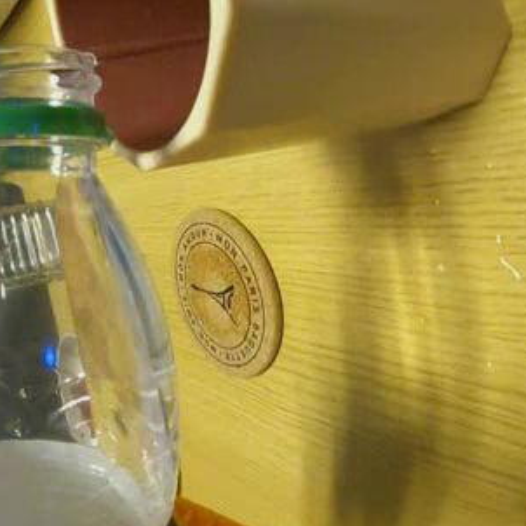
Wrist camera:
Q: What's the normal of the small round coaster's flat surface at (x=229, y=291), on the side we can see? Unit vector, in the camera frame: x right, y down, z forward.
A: x=-0.79, y=0.21, z=-0.57
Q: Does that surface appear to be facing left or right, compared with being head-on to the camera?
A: Left.
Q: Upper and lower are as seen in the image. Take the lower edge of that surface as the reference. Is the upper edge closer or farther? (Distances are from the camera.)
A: Closer.
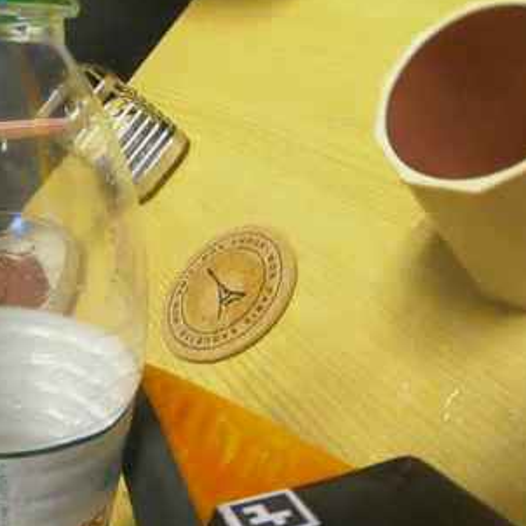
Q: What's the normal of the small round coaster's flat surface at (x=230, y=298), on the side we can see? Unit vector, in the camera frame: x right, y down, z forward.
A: x=-0.54, y=-0.52, z=-0.66
